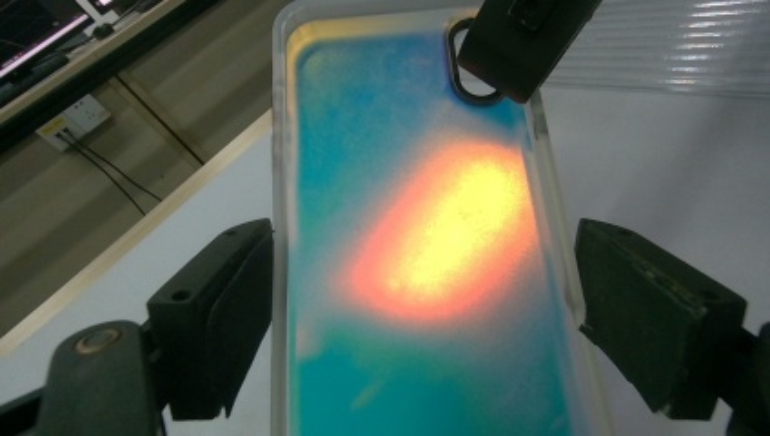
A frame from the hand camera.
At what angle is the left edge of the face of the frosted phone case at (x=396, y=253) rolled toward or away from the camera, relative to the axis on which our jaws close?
1° toward

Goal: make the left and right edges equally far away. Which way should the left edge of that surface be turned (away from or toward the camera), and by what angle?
Turn it 3° away from the camera

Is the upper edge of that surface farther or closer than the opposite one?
Farther

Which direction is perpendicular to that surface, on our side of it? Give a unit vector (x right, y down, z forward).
(0.02, -0.25, -0.97)

